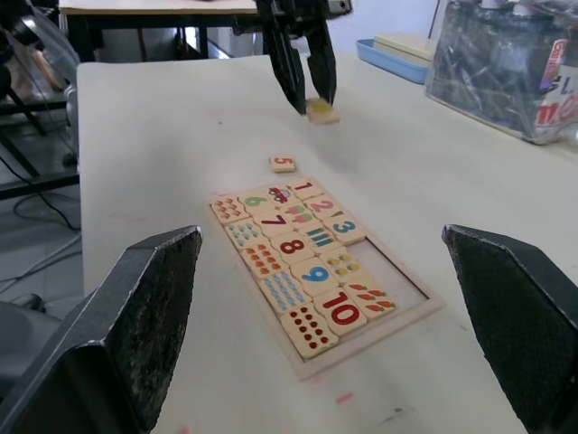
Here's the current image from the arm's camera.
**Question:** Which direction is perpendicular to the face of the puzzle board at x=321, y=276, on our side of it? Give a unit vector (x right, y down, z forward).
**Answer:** (0.06, -0.78, -0.62)

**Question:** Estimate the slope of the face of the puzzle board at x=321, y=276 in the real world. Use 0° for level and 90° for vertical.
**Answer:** 1°

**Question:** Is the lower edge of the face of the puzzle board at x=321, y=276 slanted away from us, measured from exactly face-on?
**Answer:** no

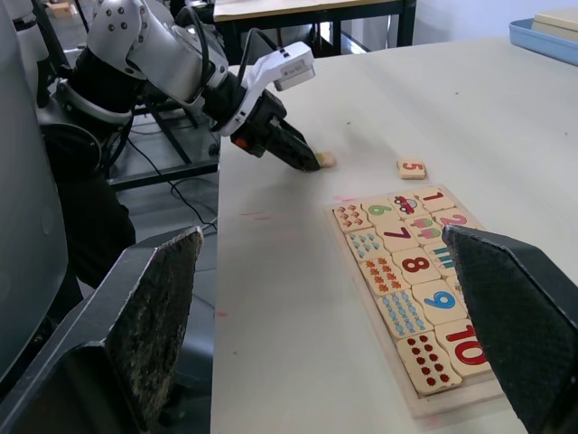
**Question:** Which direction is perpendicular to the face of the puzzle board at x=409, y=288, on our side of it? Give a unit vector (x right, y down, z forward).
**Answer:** (-0.11, -0.77, -0.63)

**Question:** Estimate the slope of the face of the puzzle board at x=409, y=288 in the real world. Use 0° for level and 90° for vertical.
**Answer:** 0°

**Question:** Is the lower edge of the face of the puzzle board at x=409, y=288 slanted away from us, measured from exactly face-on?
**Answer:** no

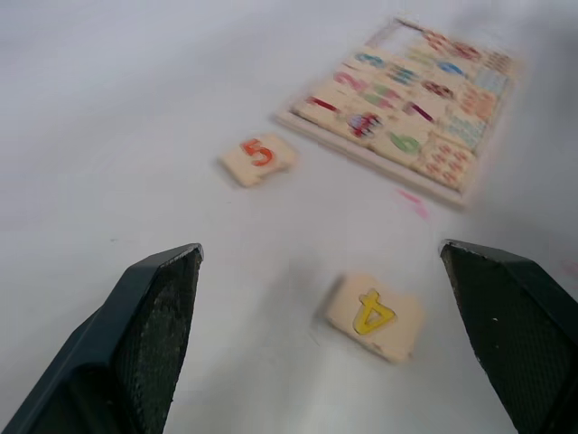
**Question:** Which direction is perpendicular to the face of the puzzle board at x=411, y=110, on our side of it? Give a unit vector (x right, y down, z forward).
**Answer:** (0.08, -0.60, -0.80)

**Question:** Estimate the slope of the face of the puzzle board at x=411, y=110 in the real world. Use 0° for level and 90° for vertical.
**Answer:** 0°

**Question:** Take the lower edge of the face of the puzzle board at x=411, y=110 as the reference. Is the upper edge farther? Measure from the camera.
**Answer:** yes

